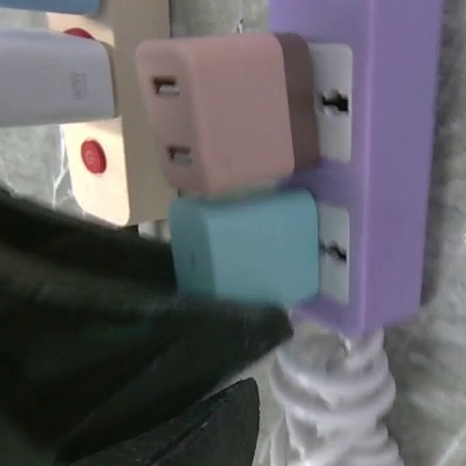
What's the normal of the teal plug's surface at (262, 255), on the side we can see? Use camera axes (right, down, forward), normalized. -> [0.45, 0.21, -0.87]
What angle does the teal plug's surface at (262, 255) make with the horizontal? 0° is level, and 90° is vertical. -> 73°
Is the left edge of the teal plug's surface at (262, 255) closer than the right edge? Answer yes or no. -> yes
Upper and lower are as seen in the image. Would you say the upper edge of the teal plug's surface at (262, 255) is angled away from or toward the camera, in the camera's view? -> toward the camera
